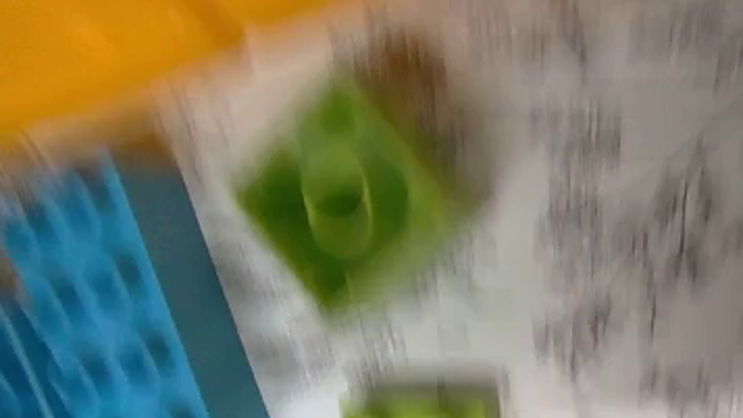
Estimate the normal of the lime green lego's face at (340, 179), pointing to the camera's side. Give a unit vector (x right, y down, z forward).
[-0.47, 0.03, -0.88]
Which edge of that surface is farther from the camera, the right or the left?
The left edge
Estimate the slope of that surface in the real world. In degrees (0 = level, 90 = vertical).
4 degrees
